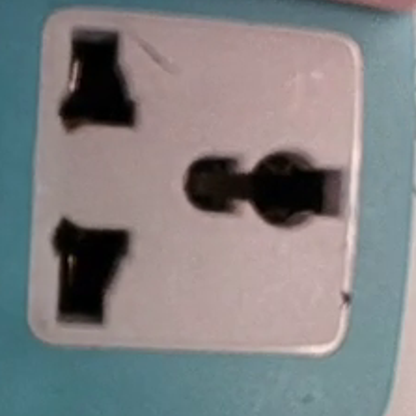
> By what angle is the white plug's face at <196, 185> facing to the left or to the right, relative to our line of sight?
14 degrees right
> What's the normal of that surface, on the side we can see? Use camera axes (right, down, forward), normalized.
x=0.27, y=0.02, z=-0.96
